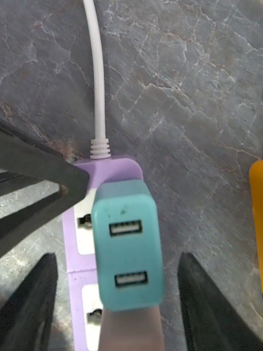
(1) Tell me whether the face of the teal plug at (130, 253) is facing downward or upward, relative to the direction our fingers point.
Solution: up
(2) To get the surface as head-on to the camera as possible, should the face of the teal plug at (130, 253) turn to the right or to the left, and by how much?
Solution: turn it left by 4 deg
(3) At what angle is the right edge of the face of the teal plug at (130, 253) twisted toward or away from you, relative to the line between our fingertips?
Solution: 0 deg
